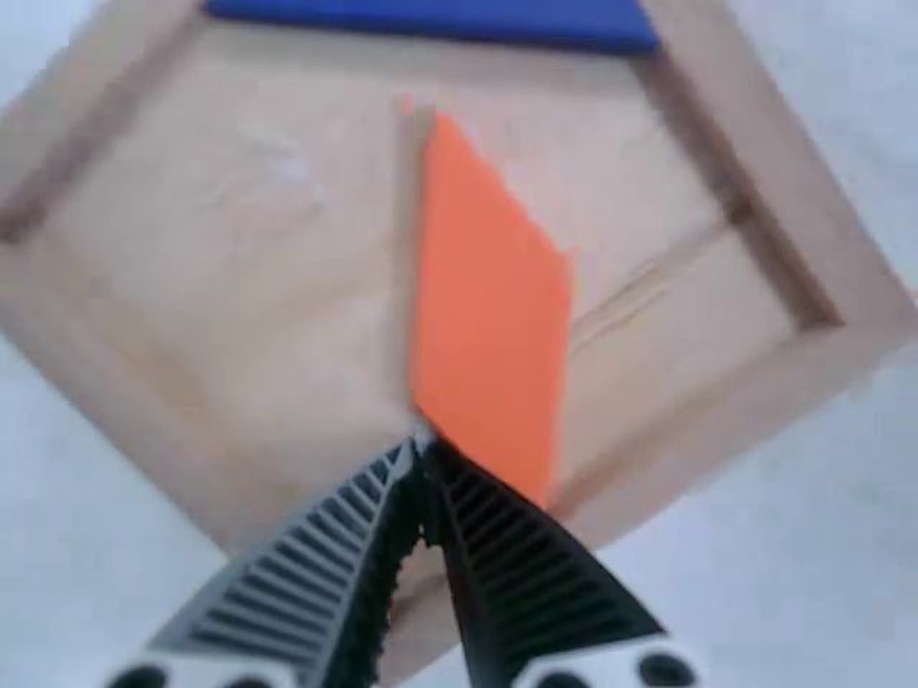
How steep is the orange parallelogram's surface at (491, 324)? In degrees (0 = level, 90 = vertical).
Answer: 1°.
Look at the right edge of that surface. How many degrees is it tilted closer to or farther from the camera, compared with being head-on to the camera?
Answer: 0°.
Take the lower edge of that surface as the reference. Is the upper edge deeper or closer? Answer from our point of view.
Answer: Closer.
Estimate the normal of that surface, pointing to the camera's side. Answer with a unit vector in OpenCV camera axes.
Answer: (-0.05, 0.27, -0.96)
